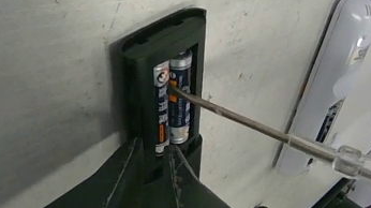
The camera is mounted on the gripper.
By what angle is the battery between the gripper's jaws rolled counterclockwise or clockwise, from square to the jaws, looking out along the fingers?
CCW by 1 deg.
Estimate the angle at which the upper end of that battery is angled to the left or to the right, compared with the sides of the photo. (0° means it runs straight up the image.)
Left by 2 deg.
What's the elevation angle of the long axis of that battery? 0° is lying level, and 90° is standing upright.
3 deg.
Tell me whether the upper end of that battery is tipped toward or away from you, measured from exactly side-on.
Toward.
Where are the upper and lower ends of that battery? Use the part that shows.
(160, 61) and (163, 154)
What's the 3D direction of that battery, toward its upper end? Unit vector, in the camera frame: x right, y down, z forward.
[0.01, -0.77, -0.64]
